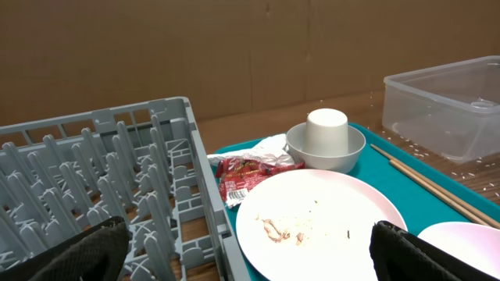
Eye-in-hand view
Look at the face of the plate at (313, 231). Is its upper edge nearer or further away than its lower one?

further away

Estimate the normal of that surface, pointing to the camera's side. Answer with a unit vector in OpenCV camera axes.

x=-0.09, y=-0.84, z=-0.54

